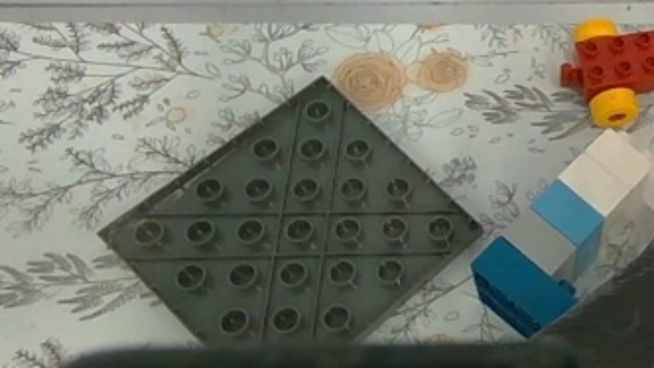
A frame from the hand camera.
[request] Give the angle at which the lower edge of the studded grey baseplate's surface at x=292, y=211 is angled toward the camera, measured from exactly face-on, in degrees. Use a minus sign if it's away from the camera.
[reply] 19
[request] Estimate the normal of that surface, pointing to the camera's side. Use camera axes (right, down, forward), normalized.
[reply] x=-0.22, y=-0.35, z=-0.91
